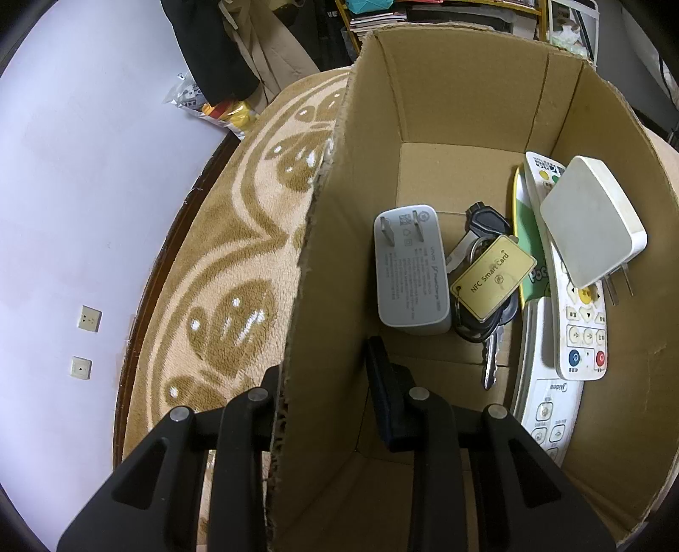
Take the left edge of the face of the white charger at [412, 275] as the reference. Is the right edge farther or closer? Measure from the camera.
Closer
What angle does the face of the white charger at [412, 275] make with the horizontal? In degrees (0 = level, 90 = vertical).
8°
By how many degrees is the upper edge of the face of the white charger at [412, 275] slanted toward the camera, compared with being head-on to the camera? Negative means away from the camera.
-15
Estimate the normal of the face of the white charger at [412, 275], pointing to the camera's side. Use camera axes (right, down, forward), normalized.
(-0.44, -0.26, -0.86)
